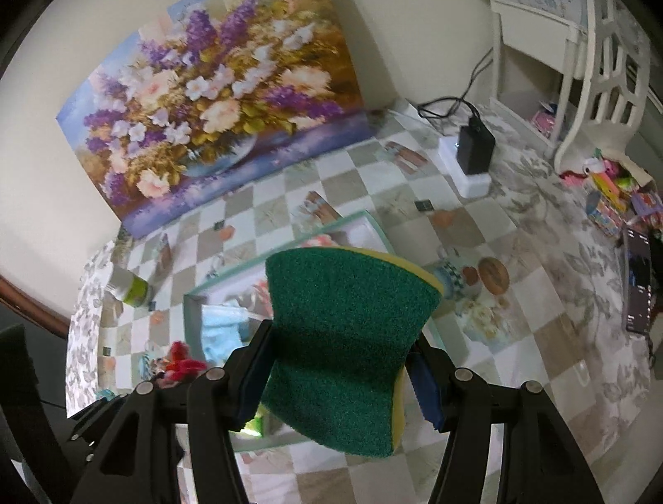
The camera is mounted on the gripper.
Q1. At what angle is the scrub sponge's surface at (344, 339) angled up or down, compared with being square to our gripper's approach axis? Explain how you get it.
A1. Normal (right, down, forward): [-0.31, 0.08, -0.95]
Fingers: [0.01, -0.24, 0.97]
Result: up by 9 degrees

